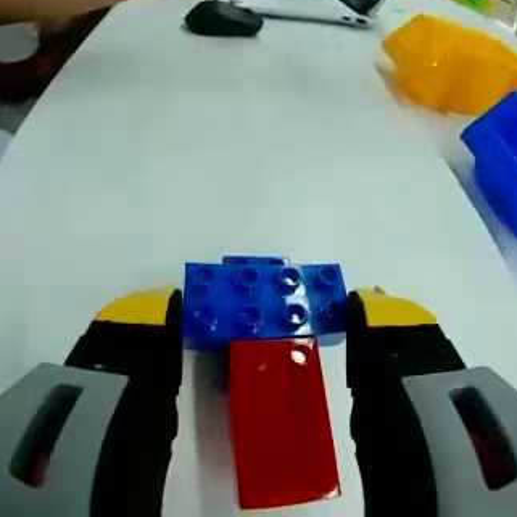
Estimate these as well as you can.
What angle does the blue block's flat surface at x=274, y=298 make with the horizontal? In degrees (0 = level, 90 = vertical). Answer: 3°.
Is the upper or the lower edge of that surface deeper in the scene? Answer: Upper.
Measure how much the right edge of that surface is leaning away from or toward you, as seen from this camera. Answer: Away by 7°.
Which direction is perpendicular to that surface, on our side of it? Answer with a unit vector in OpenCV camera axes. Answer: [0.08, -0.50, -0.86]
